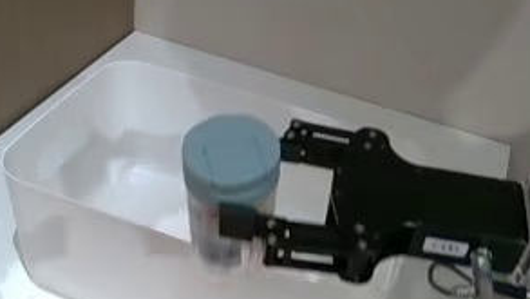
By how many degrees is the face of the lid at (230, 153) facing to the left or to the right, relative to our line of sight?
0 deg
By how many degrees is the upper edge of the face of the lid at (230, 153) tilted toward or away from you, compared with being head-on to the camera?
Away by 42 deg
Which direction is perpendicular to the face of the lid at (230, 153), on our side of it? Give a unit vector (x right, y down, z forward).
[0.03, -0.67, -0.74]
